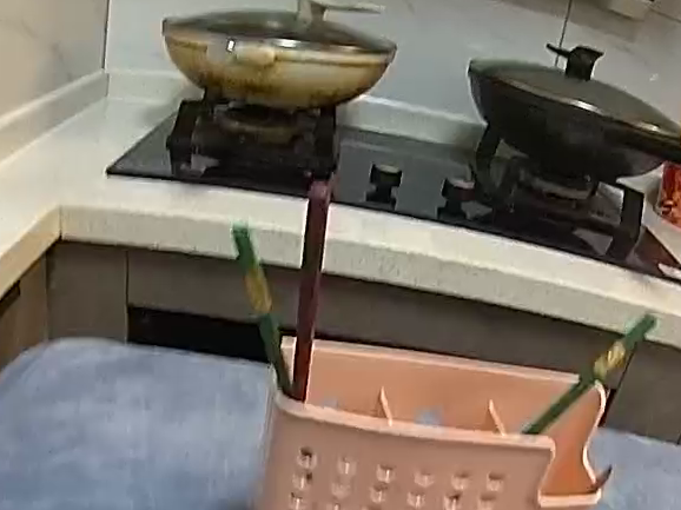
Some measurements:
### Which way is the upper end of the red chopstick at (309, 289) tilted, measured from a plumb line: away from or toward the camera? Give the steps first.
Ends: upper (321, 179); lower (298, 400)
Axis, lower to upper (right, down, forward): (0.11, -0.82, -0.56)
Up: (0.18, -0.91, -0.38)
Result: Toward.

